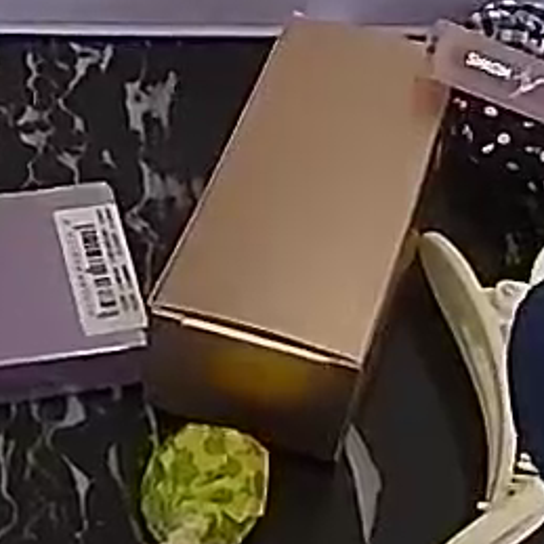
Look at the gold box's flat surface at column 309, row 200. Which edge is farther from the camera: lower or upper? The upper edge
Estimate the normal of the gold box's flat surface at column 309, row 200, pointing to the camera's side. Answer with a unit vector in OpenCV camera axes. [0.11, -0.63, -0.77]
